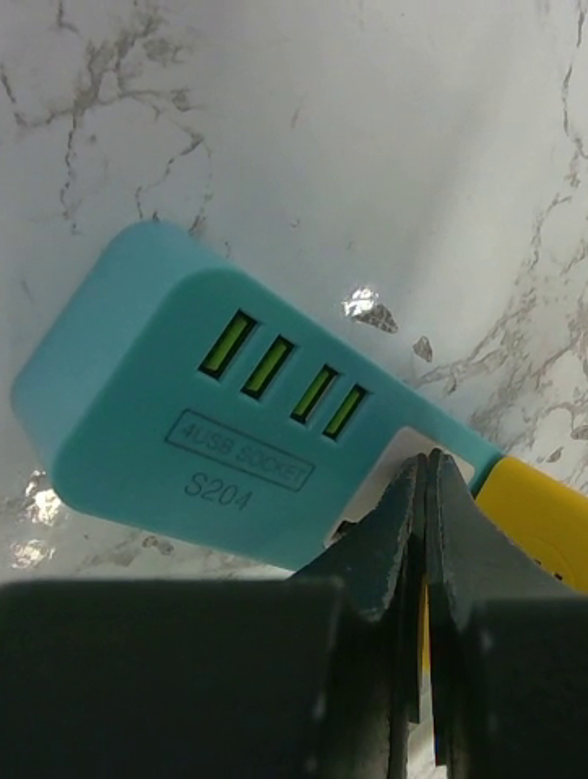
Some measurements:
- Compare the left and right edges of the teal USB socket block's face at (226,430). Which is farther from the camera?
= the right edge
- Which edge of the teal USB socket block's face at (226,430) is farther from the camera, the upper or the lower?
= the lower edge
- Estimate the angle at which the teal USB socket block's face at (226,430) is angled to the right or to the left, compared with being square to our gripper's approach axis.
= to the right by 41°
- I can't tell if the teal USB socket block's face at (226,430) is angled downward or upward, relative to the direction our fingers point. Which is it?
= upward
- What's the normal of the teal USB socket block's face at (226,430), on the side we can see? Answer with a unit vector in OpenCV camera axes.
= (0.47, 0.38, -0.79)
